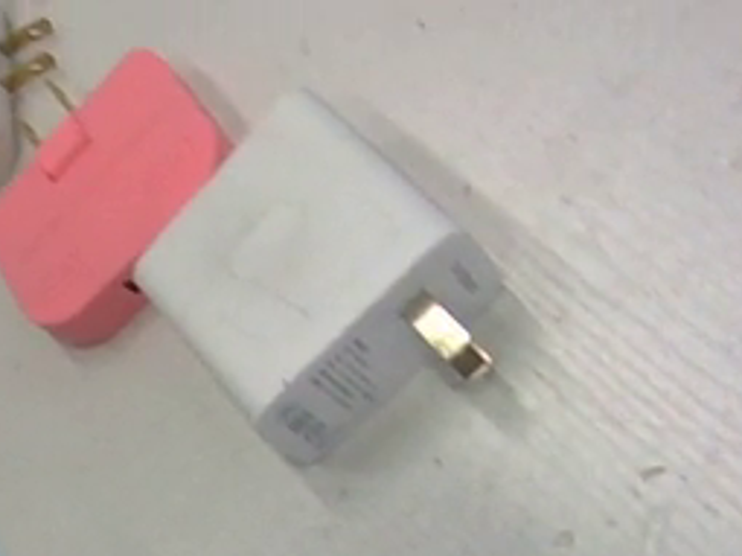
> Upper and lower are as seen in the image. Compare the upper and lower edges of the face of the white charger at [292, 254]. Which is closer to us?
lower
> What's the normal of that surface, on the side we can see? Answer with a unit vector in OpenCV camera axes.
x=-0.38, y=-0.42, z=-0.82
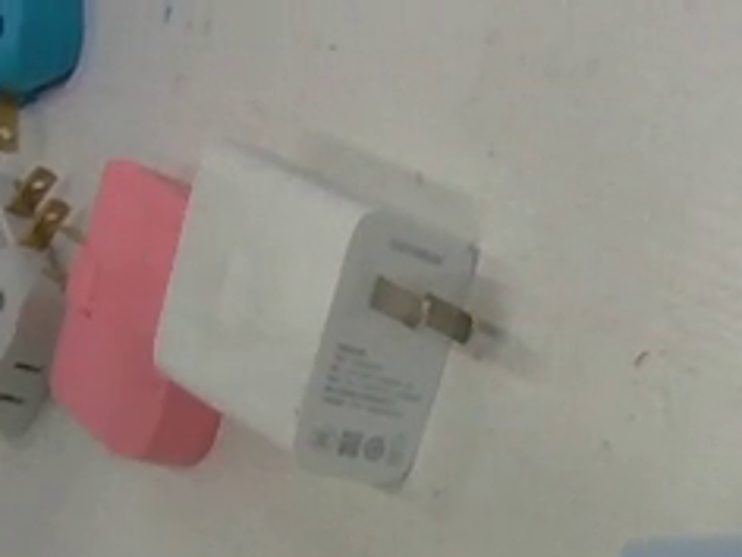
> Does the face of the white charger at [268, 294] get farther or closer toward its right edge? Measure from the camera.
closer
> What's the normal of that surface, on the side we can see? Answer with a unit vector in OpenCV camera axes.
x=-0.75, y=-0.23, z=-0.62
